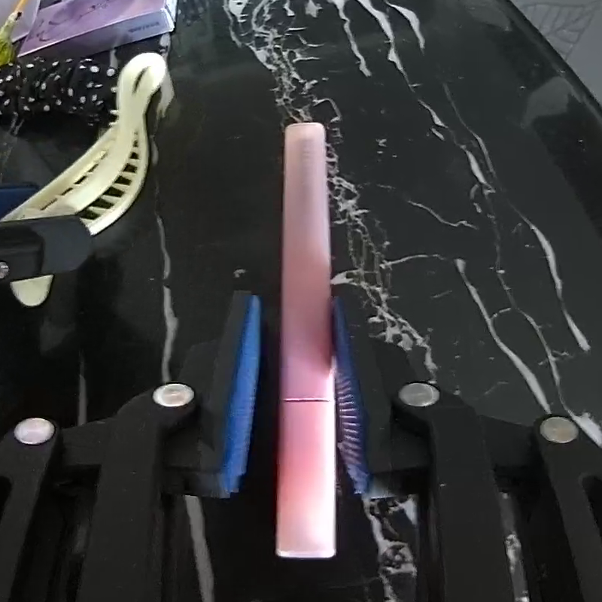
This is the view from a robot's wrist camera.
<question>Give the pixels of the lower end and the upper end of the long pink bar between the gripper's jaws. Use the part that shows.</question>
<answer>(307, 558) and (304, 123)</answer>
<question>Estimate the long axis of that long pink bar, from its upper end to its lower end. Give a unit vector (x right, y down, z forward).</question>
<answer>[0.00, 0.93, -0.36]</answer>
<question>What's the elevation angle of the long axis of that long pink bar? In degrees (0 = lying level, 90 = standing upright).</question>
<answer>1 degree</answer>
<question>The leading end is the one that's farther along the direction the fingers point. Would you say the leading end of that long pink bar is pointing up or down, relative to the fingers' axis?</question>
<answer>up</answer>
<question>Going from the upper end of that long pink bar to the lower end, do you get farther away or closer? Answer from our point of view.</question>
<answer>closer</answer>
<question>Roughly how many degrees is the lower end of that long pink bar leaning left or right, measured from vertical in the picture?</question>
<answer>0 degrees</answer>
